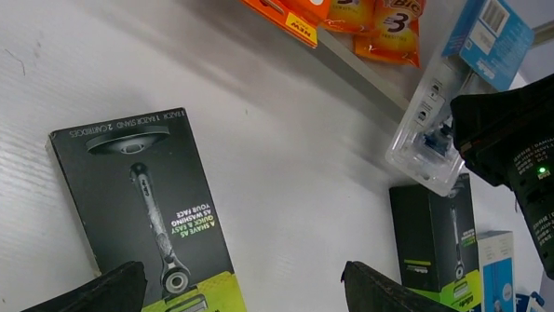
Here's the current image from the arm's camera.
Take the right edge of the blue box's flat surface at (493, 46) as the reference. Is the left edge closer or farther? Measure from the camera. closer
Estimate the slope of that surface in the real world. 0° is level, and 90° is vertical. 14 deg
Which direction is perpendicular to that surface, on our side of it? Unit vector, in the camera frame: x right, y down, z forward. (0.41, 0.03, -0.91)
